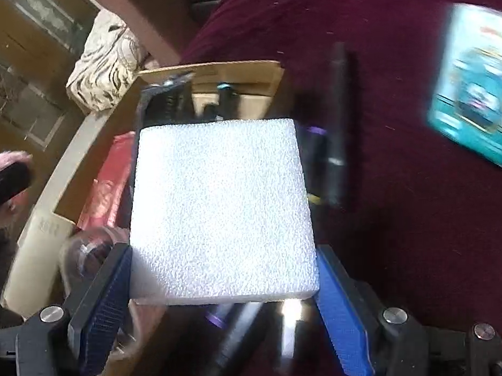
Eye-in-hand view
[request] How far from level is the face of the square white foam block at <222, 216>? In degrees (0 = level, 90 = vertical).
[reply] 33°.
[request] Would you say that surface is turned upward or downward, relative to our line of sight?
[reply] Up.
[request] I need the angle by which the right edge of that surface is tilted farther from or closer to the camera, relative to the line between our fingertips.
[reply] Closer by 3°.
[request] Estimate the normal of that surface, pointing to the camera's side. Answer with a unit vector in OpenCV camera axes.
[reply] x=0.03, y=-0.44, z=-0.90
